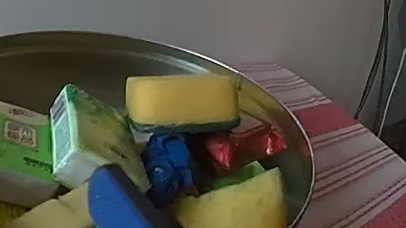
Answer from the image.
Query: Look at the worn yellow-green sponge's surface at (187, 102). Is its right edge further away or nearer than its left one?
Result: Further away.
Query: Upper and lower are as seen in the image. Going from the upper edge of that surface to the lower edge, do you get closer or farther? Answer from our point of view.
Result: Closer.
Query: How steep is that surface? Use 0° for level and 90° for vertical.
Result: 49°.
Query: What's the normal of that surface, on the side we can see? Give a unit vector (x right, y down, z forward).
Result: (0.22, -0.28, -0.94)
